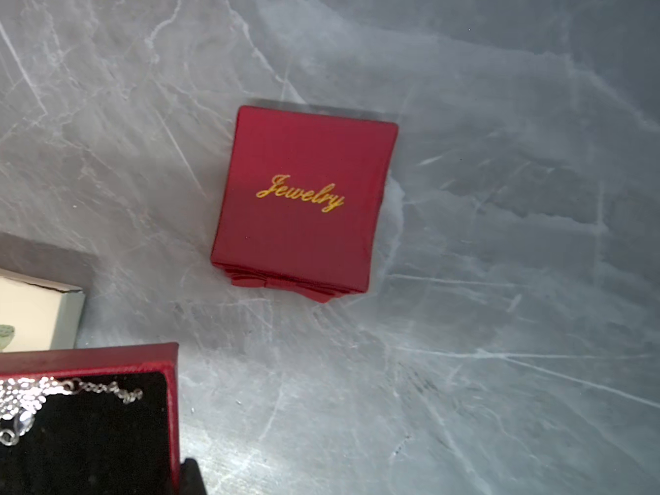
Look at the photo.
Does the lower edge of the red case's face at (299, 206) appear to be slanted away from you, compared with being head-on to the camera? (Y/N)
N

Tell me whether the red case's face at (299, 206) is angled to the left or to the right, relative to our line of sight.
right

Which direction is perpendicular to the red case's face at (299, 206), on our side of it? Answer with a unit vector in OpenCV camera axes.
(0.25, -0.12, -0.96)

